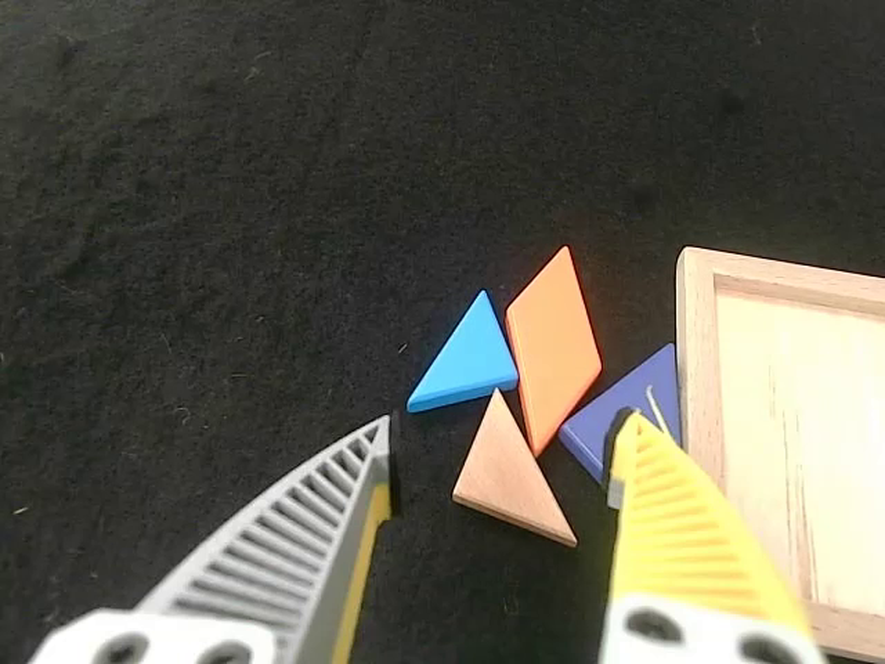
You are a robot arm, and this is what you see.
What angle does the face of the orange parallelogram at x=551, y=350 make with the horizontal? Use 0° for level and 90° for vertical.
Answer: 1 degree
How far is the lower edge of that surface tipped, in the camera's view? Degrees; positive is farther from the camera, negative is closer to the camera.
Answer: -27
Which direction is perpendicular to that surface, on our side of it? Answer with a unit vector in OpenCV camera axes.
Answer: x=0.04, y=-0.47, z=-0.88
